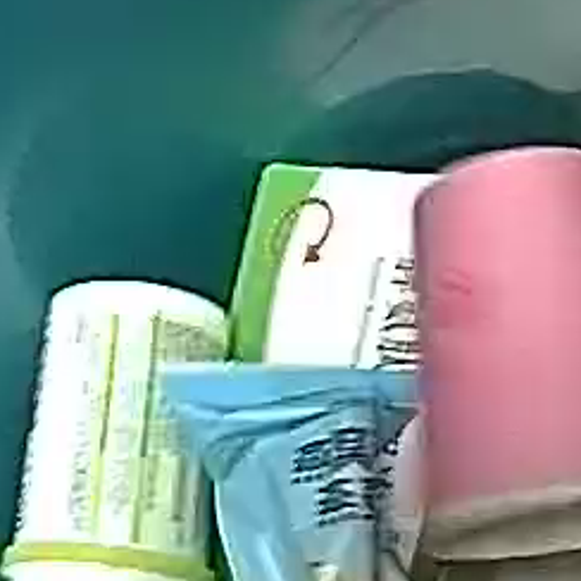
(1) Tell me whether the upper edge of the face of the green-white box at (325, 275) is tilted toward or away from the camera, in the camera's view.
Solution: Away from the camera
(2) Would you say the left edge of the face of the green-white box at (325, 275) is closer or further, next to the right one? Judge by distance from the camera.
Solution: Further
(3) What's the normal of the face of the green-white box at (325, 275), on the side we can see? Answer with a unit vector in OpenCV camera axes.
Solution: [-0.52, -0.29, -0.80]
